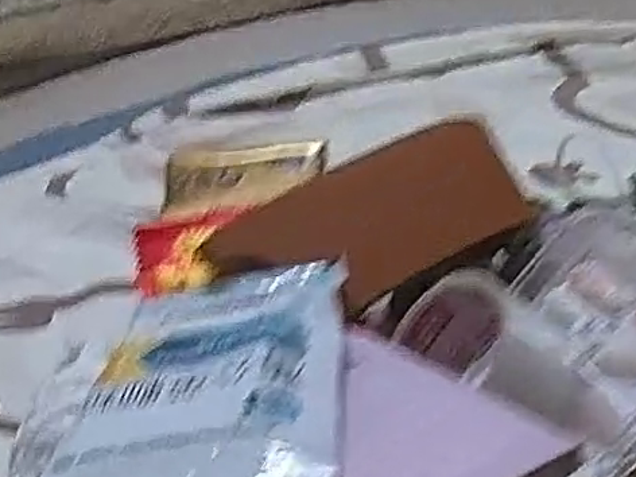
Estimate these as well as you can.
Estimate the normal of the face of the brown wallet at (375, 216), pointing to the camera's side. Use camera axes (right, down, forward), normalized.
(0.11, -0.54, -0.83)
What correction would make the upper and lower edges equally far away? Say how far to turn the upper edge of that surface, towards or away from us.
turn it towards us by 35 deg
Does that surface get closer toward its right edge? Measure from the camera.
no
